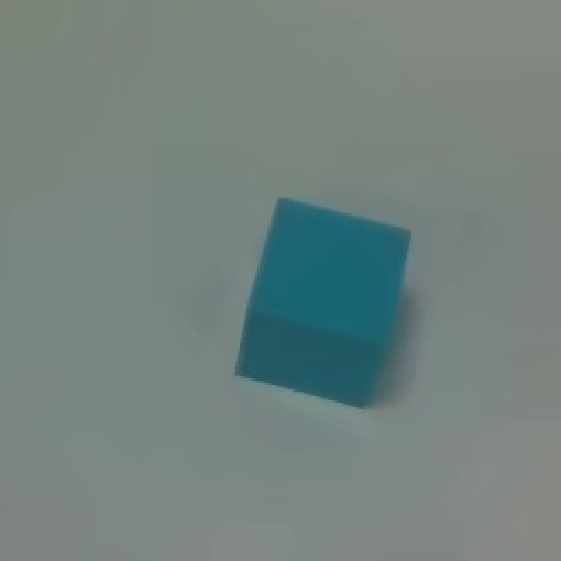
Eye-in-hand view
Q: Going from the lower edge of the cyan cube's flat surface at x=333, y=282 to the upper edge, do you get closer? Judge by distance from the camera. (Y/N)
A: N
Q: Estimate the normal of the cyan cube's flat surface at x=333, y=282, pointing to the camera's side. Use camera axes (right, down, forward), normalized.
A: x=0.13, y=-0.54, z=-0.83
